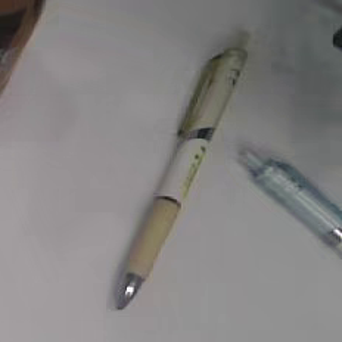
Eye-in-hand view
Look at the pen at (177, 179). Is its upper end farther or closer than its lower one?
farther

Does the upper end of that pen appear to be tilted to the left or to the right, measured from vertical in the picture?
to the right

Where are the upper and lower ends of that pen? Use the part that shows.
(238, 31) and (122, 310)

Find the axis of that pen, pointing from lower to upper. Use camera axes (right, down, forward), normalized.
(0.29, -0.82, 0.50)

